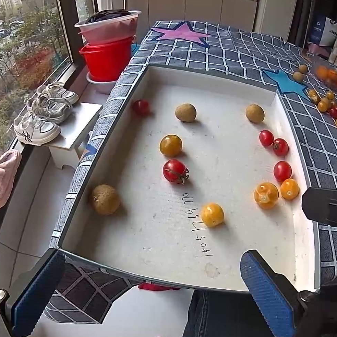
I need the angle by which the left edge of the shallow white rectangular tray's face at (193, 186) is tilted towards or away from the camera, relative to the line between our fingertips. away by 1°
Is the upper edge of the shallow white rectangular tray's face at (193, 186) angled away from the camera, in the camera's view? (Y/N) Y
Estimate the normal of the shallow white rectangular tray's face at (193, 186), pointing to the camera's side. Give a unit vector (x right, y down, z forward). (0.07, -0.61, -0.79)
